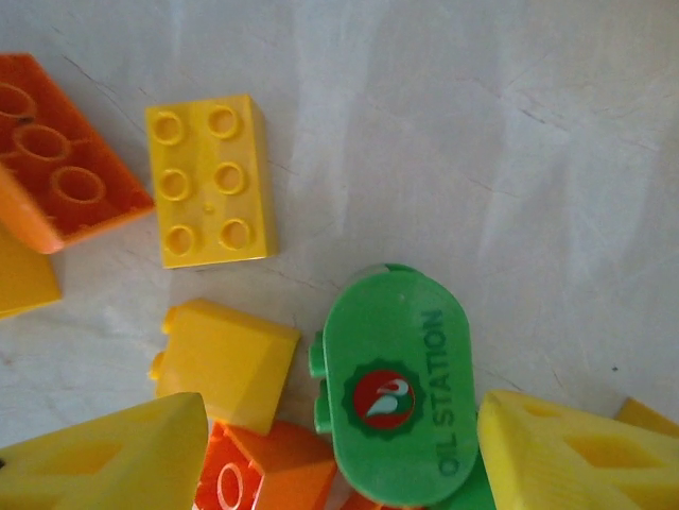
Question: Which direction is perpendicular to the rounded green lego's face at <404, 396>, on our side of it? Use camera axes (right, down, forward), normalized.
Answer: (-0.05, 0.05, -1.00)

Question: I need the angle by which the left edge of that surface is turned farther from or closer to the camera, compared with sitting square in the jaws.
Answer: 3 degrees farther.

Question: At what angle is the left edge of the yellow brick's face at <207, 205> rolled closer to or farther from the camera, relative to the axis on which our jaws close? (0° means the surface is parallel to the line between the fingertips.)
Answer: 1 degree farther.

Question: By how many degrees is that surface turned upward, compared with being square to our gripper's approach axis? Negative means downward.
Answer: 24

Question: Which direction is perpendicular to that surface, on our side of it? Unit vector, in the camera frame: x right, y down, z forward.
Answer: (-0.02, 0.04, -1.00)

